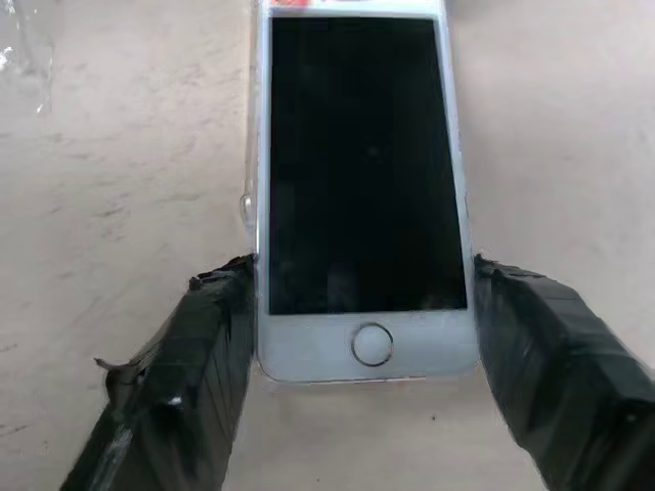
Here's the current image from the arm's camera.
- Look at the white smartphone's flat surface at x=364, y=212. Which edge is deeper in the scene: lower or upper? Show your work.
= Normal (right, down, forward): [0.07, -0.23, -0.97]
Result: upper
